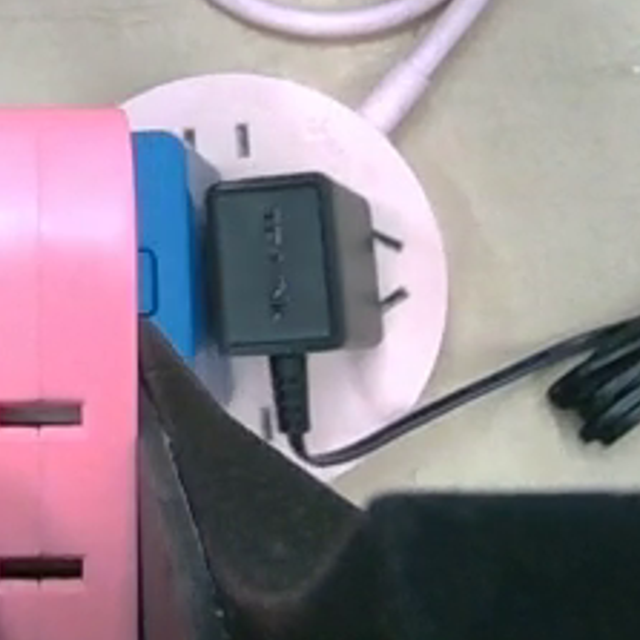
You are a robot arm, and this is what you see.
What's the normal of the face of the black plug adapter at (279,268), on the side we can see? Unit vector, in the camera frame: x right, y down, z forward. [-0.11, -0.04, -0.99]
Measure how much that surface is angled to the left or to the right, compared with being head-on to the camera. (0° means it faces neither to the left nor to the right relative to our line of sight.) left by 8°
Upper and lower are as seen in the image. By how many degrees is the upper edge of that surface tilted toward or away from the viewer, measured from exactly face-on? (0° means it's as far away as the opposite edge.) away by 5°
